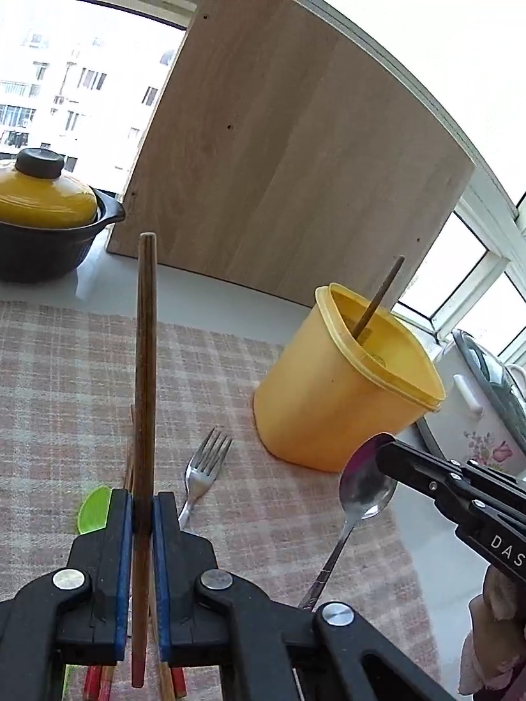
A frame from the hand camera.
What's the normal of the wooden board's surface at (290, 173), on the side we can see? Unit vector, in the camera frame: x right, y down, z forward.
x=0.40, y=0.63, z=-0.66

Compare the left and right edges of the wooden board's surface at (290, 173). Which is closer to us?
the left edge

